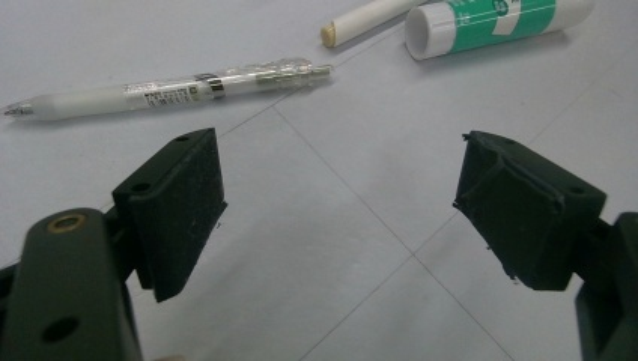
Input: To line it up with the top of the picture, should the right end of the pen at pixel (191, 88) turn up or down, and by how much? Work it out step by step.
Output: Ends: right (331, 67); left (5, 115)
Result: turn it down by 8 degrees
